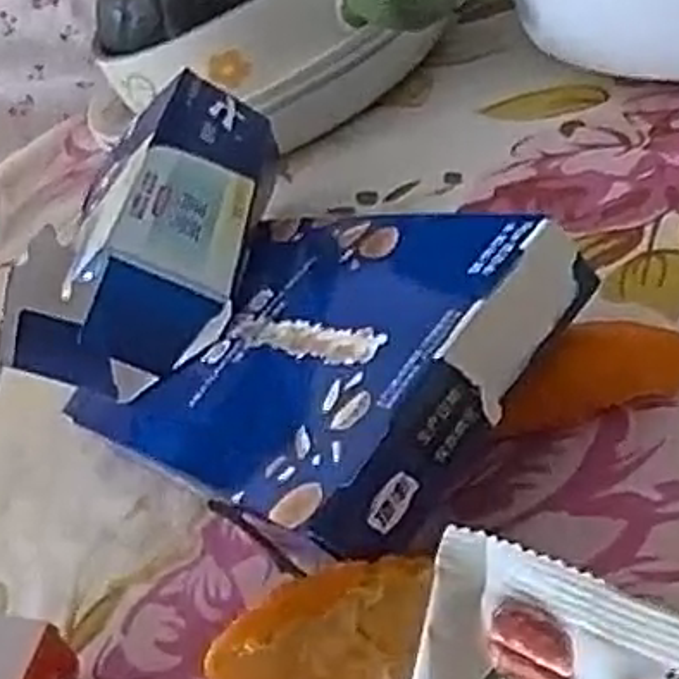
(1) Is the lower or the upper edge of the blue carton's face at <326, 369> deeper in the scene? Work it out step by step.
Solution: Normal (right, down, forward): [-0.61, -0.65, -0.45]
Result: The upper edge.
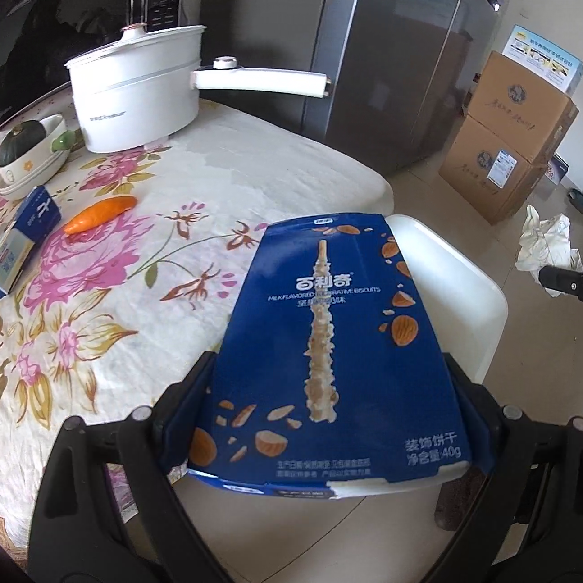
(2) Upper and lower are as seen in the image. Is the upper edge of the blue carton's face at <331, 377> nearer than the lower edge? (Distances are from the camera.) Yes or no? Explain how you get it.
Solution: Normal (right, down, forward): [-0.18, -0.77, -0.62]
Result: No.
